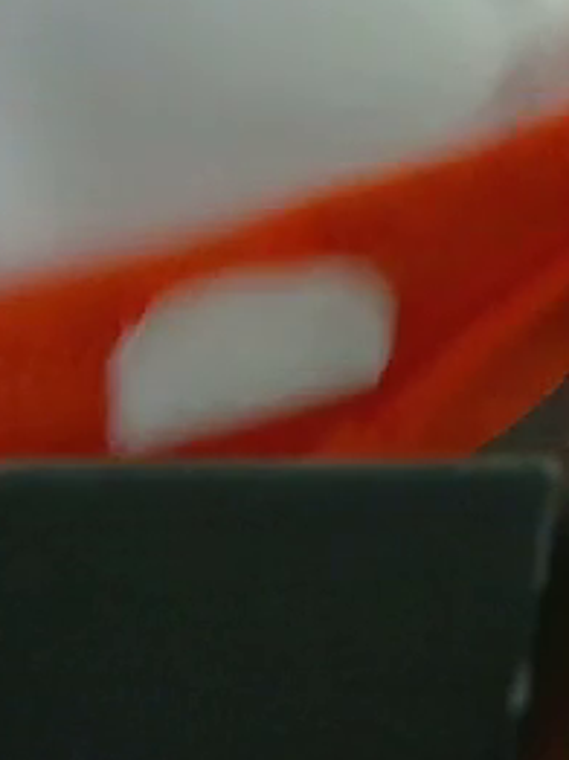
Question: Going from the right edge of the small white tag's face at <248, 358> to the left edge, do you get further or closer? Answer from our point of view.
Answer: closer

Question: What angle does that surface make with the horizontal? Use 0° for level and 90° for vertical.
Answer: 1 degree

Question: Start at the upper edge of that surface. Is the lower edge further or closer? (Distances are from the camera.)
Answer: further

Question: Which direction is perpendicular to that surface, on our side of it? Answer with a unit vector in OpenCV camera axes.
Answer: x=0.21, y=0.47, z=-0.86

